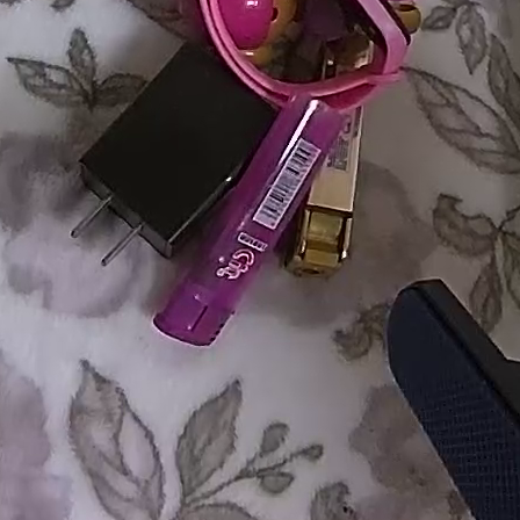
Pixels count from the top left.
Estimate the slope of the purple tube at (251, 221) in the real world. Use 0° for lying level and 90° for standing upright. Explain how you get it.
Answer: Ends: upper (322, 99); lower (175, 340)
Axis, lower to upper (right, down, forward): (0.52, -0.84, -0.15)
Up: (0.21, -0.20, -0.96)
Result: 25 degrees
